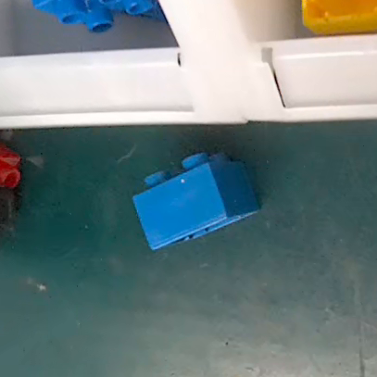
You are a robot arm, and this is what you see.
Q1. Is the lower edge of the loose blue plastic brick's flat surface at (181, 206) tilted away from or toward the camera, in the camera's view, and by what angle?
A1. 1 degree away from the camera

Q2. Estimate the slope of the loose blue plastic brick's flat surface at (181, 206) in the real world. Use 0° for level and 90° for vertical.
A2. 3 degrees

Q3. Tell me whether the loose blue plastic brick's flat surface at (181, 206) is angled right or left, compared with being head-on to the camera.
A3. Left

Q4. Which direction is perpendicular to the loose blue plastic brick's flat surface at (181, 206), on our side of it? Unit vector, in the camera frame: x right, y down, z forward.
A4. x=-0.40, y=-0.01, z=-0.92

